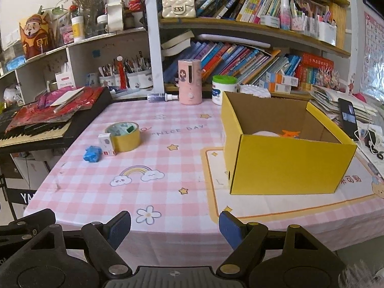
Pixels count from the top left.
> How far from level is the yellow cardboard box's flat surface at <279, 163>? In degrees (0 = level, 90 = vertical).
89°
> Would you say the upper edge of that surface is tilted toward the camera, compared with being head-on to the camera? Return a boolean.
True
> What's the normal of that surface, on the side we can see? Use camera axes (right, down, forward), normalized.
x=-0.03, y=0.53, z=-0.84
